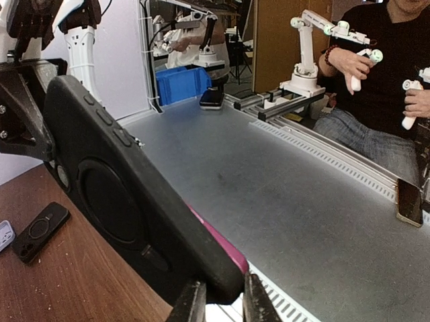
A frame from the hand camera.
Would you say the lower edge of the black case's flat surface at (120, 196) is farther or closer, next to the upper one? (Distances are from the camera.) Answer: farther
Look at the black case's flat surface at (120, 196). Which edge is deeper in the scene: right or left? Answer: the left edge
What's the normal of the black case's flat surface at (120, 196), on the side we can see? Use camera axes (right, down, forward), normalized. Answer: x=-0.44, y=0.31, z=-0.84
